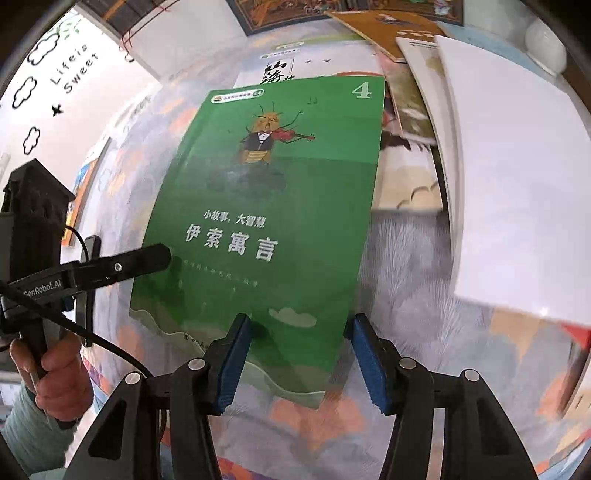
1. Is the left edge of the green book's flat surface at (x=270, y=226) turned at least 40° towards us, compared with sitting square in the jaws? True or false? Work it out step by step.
Normal (right, down, forward): x=-0.27, y=-0.22, z=-0.94
Line between the fingertips: x=1.00, y=0.00, z=-0.01
Result: False
